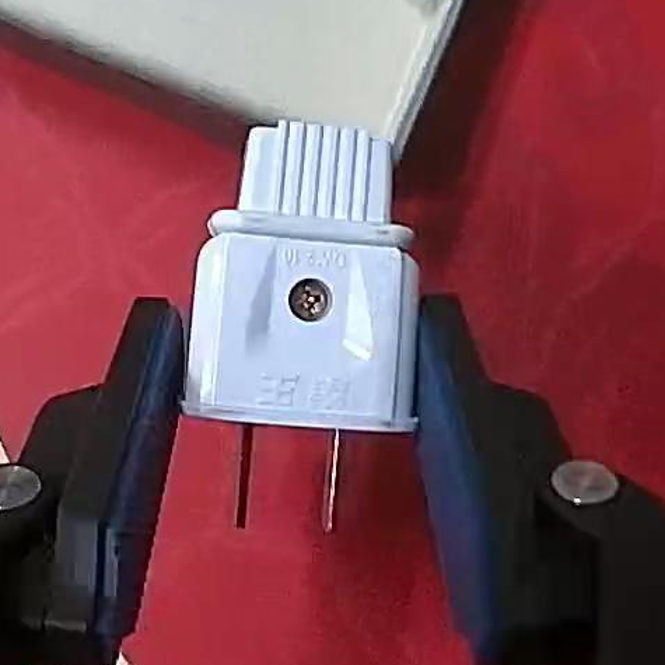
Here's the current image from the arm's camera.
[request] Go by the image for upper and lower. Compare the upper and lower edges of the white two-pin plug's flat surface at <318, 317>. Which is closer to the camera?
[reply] The lower edge
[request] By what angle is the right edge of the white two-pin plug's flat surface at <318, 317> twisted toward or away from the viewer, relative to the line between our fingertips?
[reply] Away from the viewer by 9 degrees
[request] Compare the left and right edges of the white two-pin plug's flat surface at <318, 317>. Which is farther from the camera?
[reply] The right edge
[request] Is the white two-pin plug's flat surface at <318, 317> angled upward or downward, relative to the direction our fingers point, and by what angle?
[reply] Upward by 40 degrees
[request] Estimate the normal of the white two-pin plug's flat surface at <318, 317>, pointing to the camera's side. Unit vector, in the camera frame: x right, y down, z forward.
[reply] (0.21, -0.17, -0.96)
